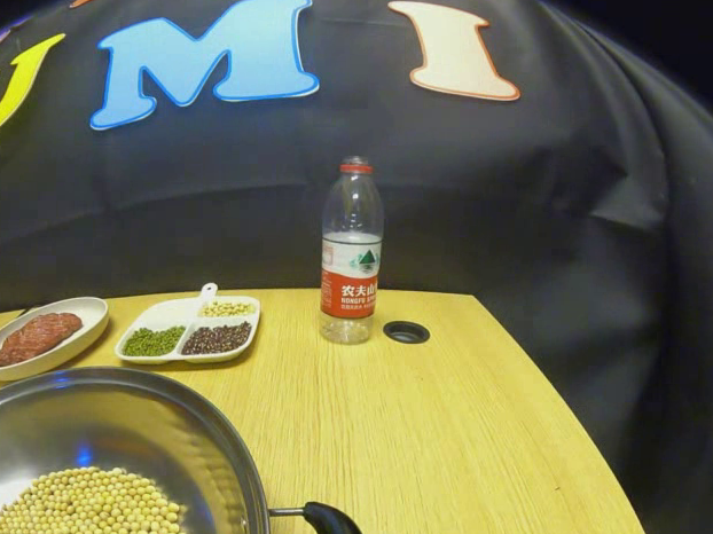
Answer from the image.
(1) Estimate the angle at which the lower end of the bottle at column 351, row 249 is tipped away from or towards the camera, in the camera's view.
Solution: 5 degrees away
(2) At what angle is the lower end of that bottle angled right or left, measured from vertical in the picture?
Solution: 3 degrees left
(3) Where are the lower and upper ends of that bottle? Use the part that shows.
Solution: column 345, row 343 and column 354, row 157
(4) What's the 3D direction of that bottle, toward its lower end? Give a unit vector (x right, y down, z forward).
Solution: x=-0.06, y=0.99, z=0.12
